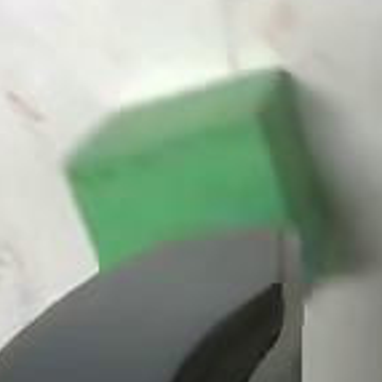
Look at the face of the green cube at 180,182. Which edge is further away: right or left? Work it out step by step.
Normal (right, down, forward): (-0.13, 0.30, -0.94)
Result: left
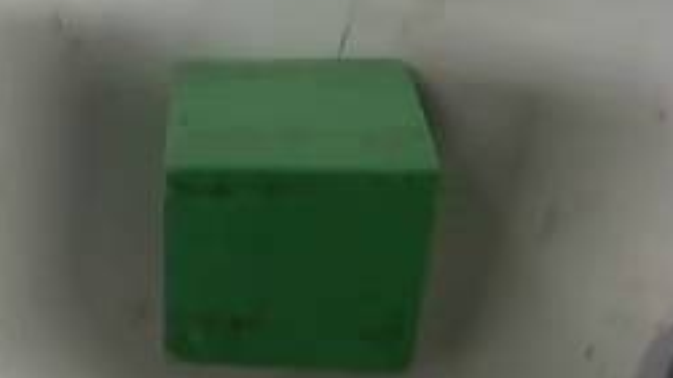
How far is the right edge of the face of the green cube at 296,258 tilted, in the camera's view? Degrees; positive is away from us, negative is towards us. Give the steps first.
Normal (right, down, forward): (0.11, 0.52, -0.85)
Result: 6
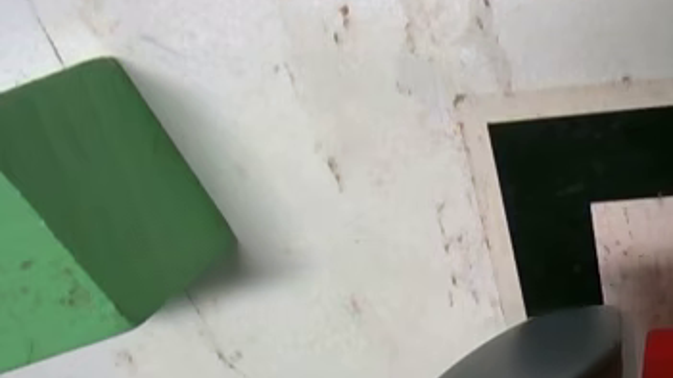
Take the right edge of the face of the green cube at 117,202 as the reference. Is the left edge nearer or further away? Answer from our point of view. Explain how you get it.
Normal (right, down, forward): (0.83, -0.32, -0.47)
Result: nearer
